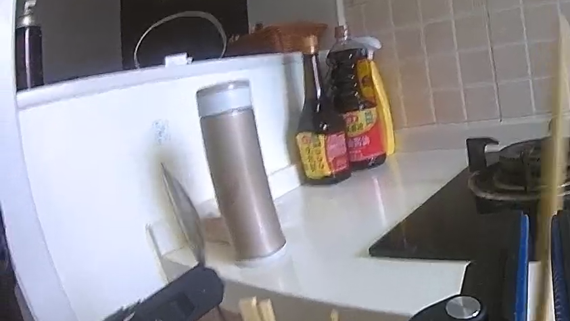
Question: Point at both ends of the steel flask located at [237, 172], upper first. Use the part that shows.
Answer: [218, 83] and [265, 258]

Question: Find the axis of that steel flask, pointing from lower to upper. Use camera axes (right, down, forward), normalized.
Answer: [-0.25, -0.96, -0.14]

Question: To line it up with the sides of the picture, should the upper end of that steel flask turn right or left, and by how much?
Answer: turn it 15 degrees right

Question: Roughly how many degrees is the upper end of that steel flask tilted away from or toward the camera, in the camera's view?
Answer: 8 degrees toward the camera

